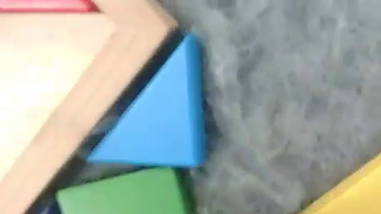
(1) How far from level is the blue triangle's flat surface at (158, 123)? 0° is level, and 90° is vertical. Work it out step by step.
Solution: Normal (right, down, forward): [-0.22, 0.17, -0.96]
Up: [-0.18, 0.20, -0.96]
Result: 3°
